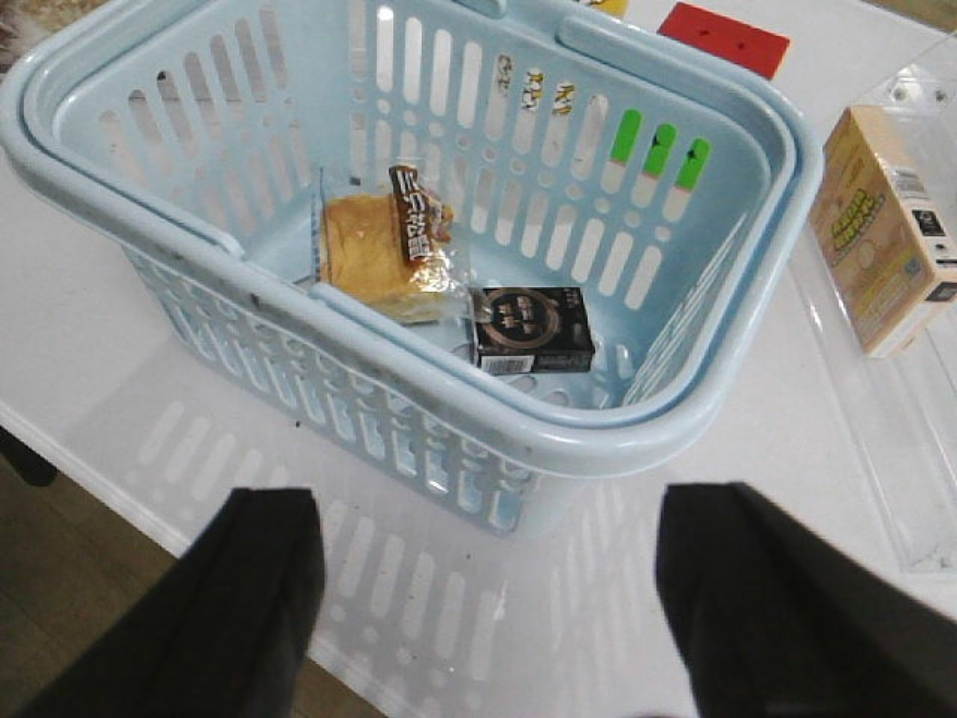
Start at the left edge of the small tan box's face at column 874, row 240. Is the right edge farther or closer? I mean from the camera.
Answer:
closer
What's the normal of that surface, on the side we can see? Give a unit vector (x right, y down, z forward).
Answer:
[-0.99, -0.01, -0.12]
